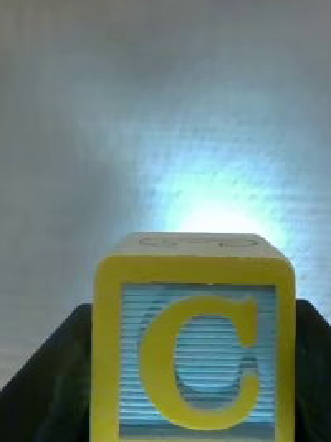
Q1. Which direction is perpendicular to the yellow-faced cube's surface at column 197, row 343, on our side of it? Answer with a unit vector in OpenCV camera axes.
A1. x=-0.03, y=-0.03, z=-1.00

